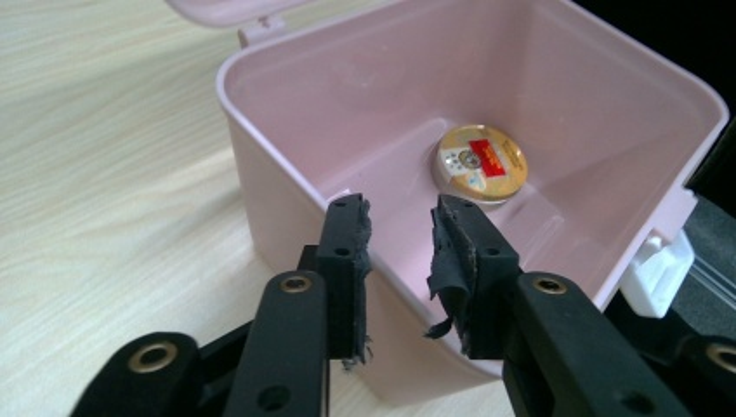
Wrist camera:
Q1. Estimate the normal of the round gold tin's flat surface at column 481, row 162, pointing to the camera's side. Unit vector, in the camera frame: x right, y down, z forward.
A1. x=0.14, y=-0.51, z=-0.85

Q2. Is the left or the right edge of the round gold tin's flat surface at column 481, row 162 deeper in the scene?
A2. right

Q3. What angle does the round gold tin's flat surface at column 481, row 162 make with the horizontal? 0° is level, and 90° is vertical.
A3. 3°

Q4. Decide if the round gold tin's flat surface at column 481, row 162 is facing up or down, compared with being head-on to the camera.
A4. up

